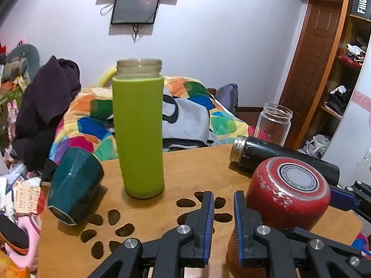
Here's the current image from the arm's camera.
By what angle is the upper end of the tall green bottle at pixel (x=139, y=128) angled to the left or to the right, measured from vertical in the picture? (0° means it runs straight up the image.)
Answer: 4° left
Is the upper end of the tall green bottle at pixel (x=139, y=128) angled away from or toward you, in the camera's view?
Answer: Toward
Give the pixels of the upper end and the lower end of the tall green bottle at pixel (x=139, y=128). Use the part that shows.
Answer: (x=139, y=58) and (x=148, y=198)
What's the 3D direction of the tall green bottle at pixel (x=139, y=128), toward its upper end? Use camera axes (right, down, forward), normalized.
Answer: (0.05, -0.88, -0.47)
